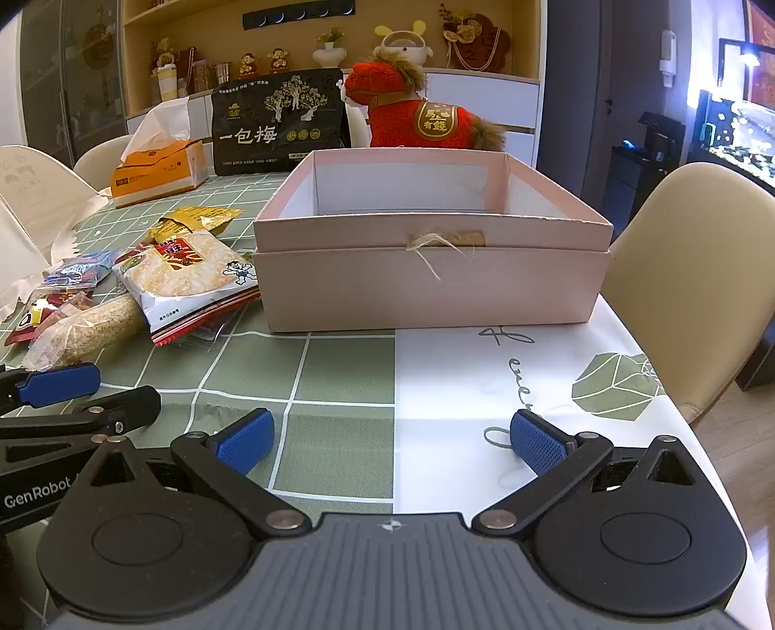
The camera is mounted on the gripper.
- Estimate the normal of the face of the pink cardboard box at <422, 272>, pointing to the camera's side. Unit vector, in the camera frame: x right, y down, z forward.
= [0.03, 0.56, -0.83]
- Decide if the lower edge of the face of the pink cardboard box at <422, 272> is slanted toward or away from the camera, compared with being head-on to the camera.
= away
